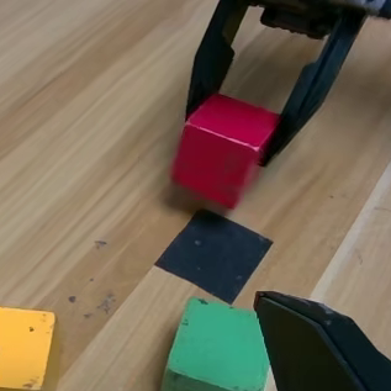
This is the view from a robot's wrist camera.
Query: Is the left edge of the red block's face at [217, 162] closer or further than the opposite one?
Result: further
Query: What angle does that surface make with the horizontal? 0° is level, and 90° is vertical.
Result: 82°
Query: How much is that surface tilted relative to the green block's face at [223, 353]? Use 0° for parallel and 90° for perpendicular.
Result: 81°
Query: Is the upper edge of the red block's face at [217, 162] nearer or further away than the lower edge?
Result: nearer
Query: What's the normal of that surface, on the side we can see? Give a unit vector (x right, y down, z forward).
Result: [-0.39, 0.50, -0.77]
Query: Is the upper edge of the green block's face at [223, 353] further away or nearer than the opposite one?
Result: further away
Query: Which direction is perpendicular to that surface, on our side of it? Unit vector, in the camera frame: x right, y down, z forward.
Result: [0.10, -0.70, -0.71]
